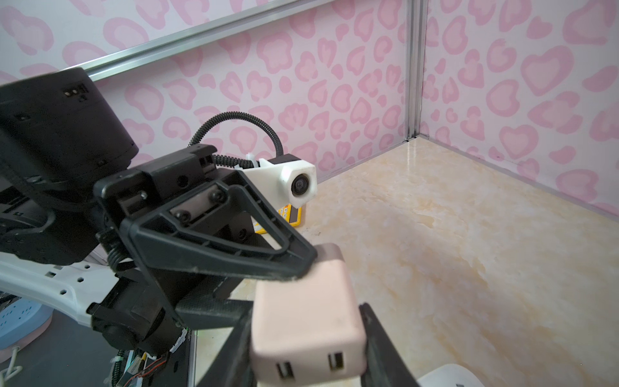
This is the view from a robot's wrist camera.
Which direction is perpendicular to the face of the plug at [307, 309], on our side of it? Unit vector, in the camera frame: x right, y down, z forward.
(-0.11, -0.85, -0.52)
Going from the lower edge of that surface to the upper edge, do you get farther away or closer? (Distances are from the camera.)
farther away
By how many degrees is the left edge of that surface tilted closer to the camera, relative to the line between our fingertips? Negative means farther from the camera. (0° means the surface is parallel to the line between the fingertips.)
-7
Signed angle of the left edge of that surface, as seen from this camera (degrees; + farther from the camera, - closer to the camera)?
8
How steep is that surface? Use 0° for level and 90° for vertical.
10 degrees
